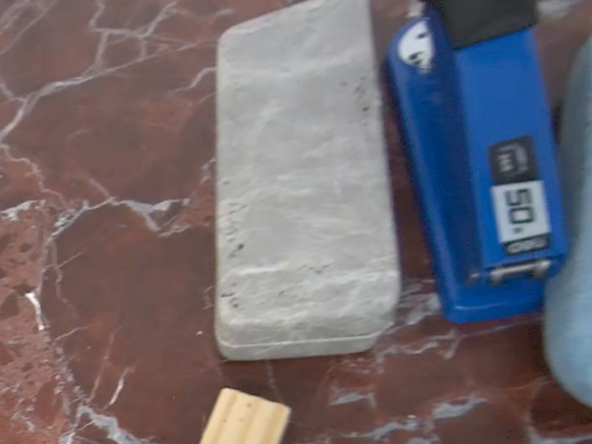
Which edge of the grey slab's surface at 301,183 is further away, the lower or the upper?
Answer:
Upper.
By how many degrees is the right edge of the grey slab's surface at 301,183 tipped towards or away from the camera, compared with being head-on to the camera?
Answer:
0 degrees.
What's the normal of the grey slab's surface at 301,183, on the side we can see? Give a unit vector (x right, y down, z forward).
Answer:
(0.00, -0.62, -0.79)
